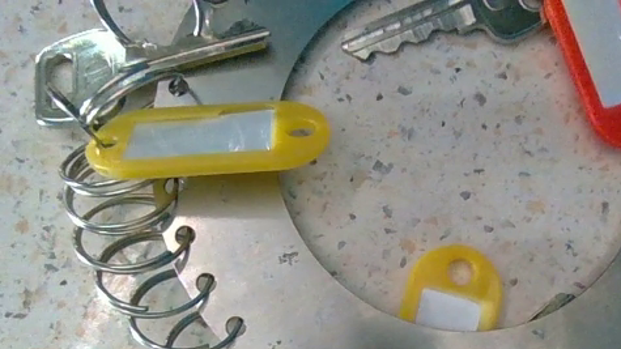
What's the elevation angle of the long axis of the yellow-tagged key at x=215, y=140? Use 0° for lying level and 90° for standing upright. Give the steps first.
Ends: right x=329, y=131; left x=85, y=150
Axis, left to right (right, down, forward): x=0.99, y=-0.11, z=-0.06
Up: x=-0.13, y=-0.34, z=-0.93
Result: 2°

